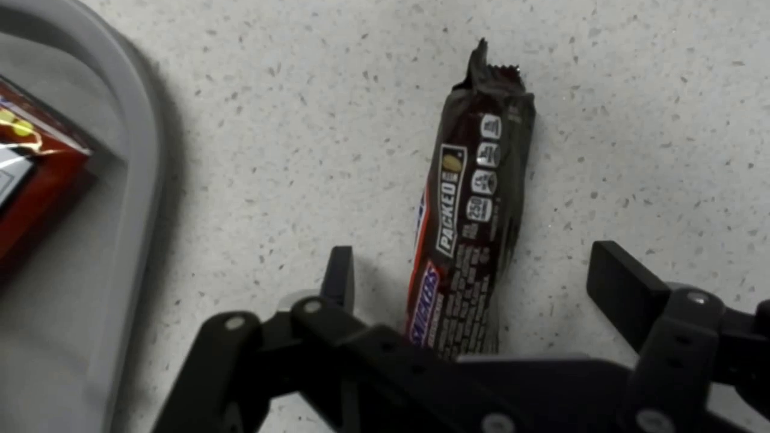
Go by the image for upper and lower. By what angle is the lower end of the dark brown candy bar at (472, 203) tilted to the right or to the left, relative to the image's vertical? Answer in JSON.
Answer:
{"direction": "left", "degrees": 11}
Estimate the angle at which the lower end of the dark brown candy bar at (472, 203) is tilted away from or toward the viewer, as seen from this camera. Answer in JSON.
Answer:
{"direction": "away", "degrees": 6}
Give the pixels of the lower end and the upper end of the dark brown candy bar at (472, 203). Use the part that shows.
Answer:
(442, 357) and (504, 42)
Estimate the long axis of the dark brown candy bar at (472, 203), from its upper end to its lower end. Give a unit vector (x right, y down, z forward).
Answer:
x=-0.16, y=0.97, z=0.16
